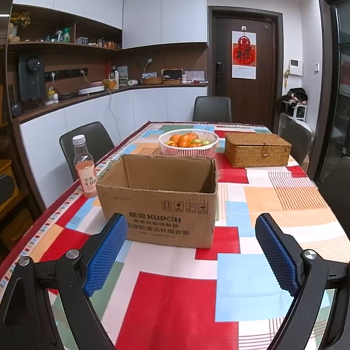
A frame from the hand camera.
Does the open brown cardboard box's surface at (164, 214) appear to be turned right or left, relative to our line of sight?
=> Left.
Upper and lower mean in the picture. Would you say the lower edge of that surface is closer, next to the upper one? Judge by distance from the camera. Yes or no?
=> No.
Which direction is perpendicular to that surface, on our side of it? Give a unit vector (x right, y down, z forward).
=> [-0.18, 0.51, -0.84]
